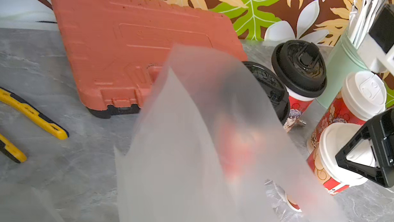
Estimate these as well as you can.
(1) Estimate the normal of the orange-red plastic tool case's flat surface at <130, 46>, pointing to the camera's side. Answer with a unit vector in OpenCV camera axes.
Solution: x=0.11, y=-0.63, z=-0.77
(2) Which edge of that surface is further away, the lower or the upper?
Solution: The upper edge
